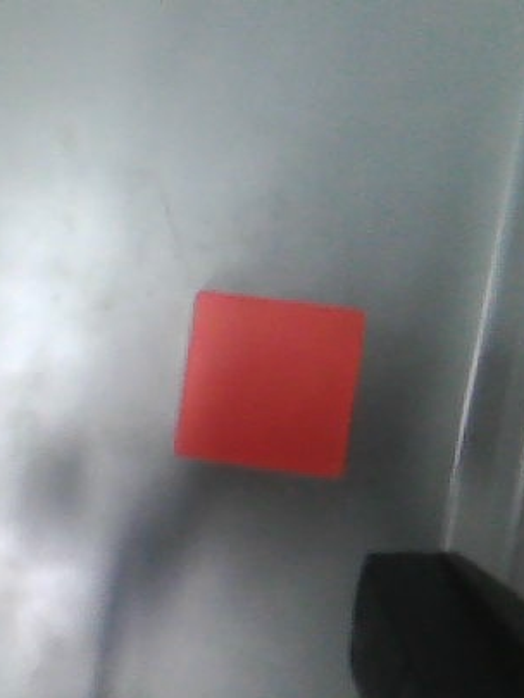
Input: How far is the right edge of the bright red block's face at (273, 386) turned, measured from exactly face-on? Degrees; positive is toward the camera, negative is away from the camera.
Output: -6
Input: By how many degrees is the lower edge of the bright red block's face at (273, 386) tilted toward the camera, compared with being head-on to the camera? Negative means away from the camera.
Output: 1
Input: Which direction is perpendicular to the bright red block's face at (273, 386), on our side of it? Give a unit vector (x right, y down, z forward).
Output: (0.09, -0.07, -0.99)
